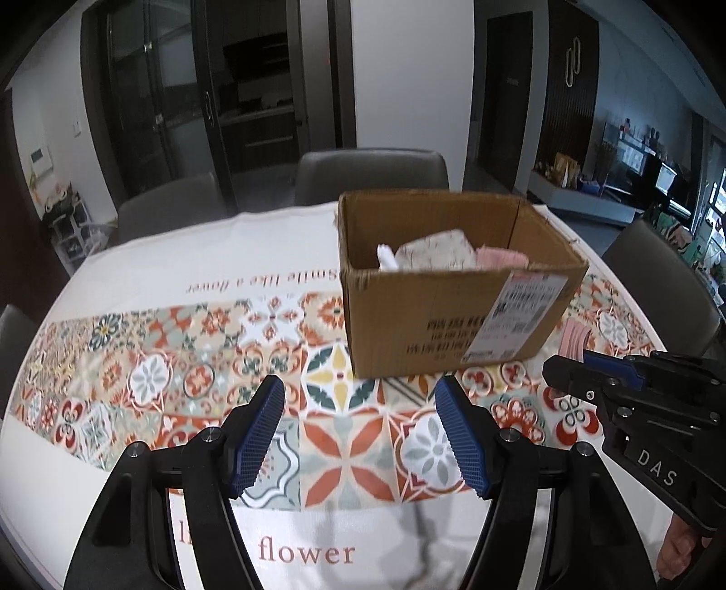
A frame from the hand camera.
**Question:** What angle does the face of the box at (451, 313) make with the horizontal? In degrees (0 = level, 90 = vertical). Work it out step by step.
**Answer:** Normal (right, down, forward): (0.07, 0.69, -0.72)
Up: (-0.03, -0.72, -0.70)
Result: 90 deg

